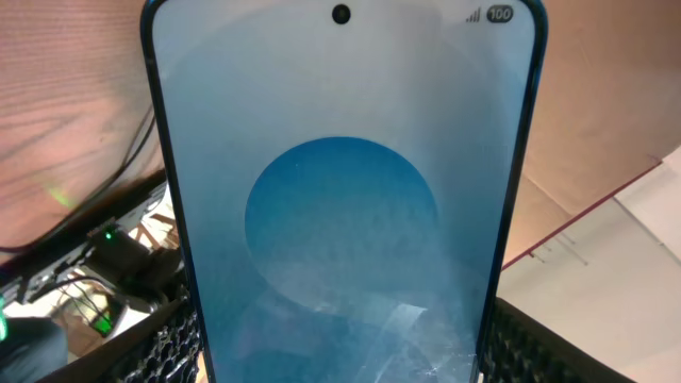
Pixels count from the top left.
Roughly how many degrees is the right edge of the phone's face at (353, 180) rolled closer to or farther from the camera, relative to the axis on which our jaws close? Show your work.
Normal (right, down, forward): (-0.01, 0.32, -0.95)
Line between the fingertips: (1.00, 0.01, -0.01)
Result: 0 deg
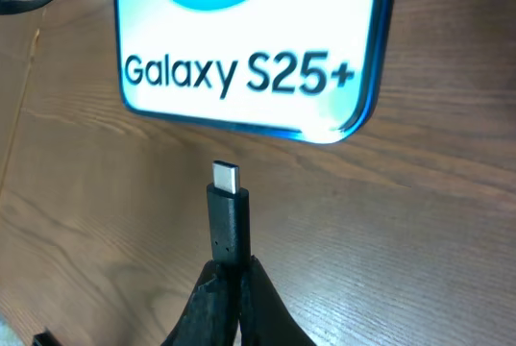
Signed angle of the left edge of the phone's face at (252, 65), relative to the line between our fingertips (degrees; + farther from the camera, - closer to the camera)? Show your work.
Normal (right, down, forward): (-0.53, 0.22, -0.82)
Line between the fingertips: (0.99, 0.01, 0.10)
Result: 38
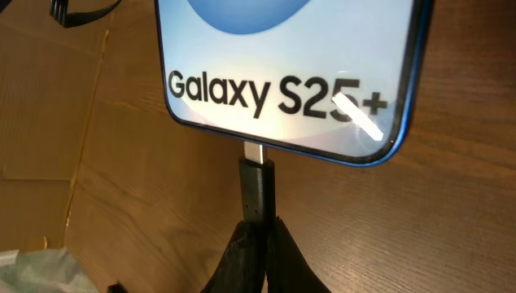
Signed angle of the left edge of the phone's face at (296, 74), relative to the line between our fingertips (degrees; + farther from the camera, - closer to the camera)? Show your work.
Normal (right, down, forward): (-0.50, 0.22, -0.84)
Line between the fingertips: (1.00, 0.01, 0.01)
Result: 31
